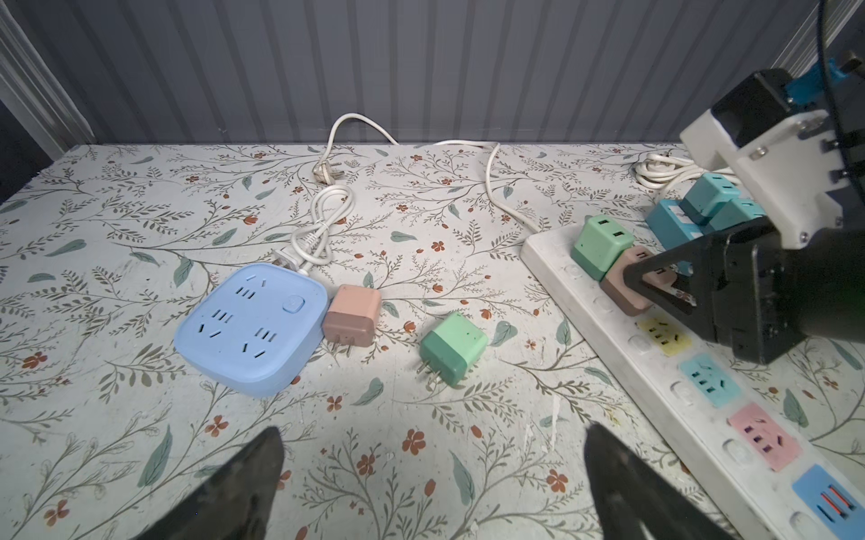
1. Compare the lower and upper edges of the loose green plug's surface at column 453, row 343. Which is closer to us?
the lower edge
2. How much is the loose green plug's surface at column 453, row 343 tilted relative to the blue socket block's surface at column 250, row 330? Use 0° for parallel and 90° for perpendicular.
1°
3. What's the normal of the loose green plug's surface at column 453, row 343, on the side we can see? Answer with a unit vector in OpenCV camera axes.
x=0.07, y=-0.68, z=-0.73
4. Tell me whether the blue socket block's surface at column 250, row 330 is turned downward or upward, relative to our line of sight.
upward
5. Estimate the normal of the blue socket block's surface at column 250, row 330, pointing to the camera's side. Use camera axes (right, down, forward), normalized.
x=0.08, y=-0.68, z=-0.73
